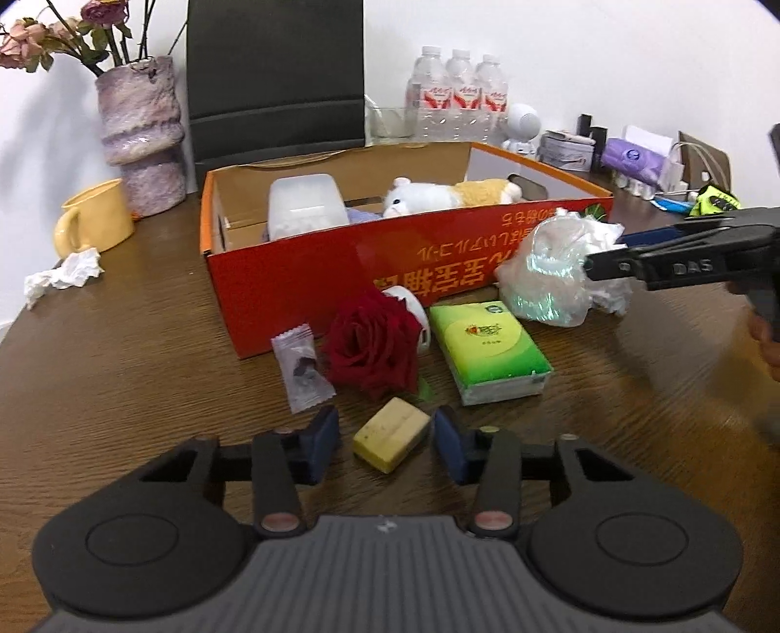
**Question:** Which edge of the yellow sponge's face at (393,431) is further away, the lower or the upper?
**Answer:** The upper edge.

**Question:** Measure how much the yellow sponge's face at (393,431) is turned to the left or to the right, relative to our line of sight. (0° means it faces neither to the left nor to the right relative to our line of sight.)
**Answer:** 3 deg to the right.

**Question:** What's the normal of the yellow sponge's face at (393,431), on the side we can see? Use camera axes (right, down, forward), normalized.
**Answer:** [0.04, -0.79, -0.62]

